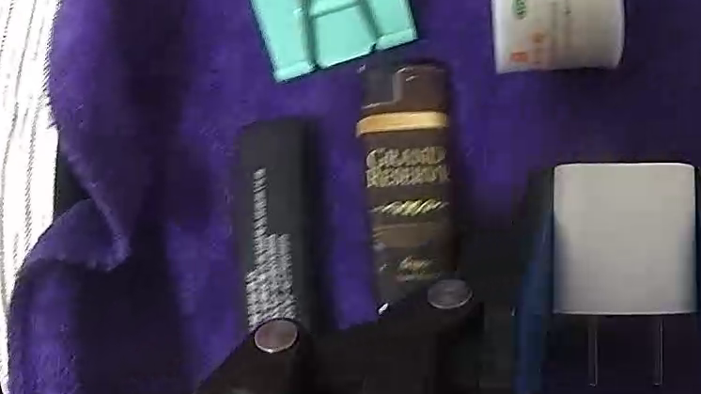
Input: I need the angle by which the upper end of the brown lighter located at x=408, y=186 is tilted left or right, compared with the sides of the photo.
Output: 2 degrees left
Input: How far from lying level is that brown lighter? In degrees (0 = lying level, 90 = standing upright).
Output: 2 degrees
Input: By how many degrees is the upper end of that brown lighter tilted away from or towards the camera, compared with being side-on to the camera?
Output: 16 degrees away
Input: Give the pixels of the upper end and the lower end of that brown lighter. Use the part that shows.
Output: x=408, y=61 and x=415, y=309
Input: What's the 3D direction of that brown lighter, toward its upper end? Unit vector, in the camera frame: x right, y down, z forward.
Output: x=0.03, y=-0.97, z=0.25
